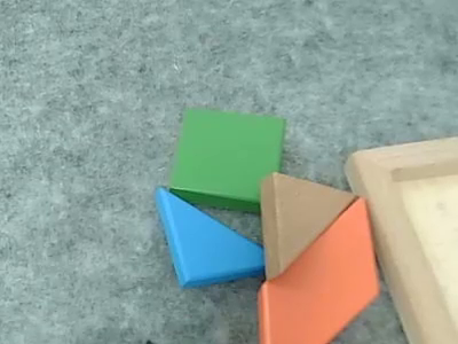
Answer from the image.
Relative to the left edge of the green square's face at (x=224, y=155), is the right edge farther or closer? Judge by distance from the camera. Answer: Farther.
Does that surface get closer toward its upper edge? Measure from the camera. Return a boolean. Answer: False
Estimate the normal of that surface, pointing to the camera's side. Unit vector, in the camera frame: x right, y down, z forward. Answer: x=0.20, y=-0.49, z=-0.85
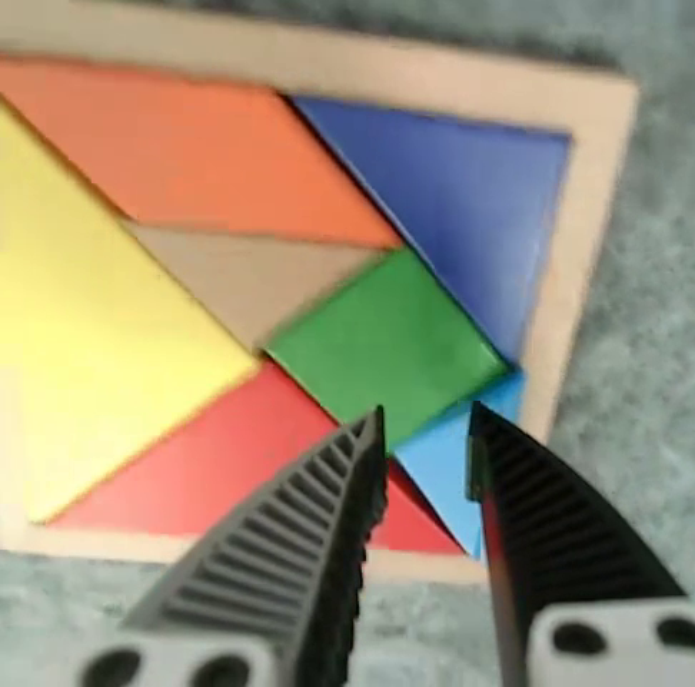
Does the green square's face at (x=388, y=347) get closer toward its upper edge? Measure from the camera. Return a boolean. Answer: True
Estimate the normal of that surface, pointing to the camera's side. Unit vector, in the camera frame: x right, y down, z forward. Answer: x=-0.07, y=0.46, z=-0.89
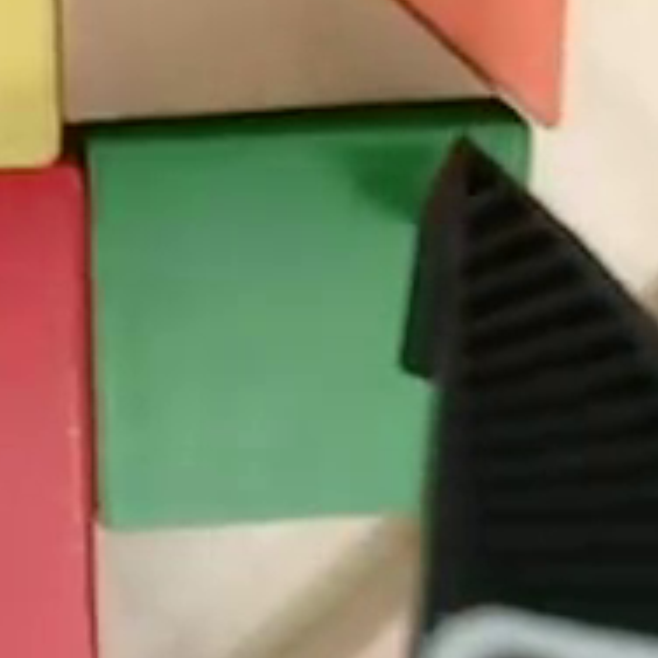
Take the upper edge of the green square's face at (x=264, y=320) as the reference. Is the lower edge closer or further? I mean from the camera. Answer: Further.
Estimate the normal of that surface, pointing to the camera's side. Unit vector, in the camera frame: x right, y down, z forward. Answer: x=0.16, y=0.55, z=-0.82
